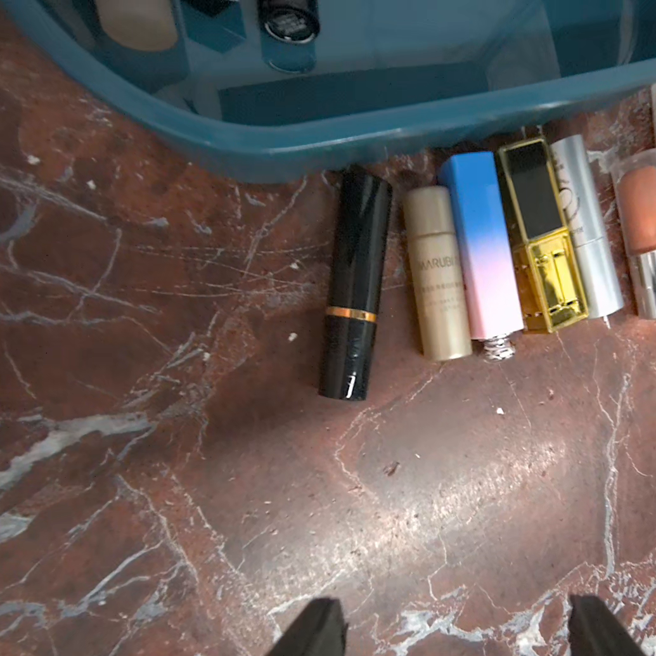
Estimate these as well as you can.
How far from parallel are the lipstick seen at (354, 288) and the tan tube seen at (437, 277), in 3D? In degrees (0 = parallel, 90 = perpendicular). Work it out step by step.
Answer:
Ends: lower (341, 399); upper (367, 169)
Axis, upper to lower (right, down, forward): [-0.13, 0.99, -0.08]
Other ends: upper (425, 187); lower (449, 359)
Other axis, lower to upper: [-0.16, -0.99, 0.01]
Result: 17 degrees
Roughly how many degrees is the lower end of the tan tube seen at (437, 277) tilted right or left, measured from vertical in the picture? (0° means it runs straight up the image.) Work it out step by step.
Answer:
Ends: lower (449, 359); upper (425, 187)
Result: Right by 8 degrees
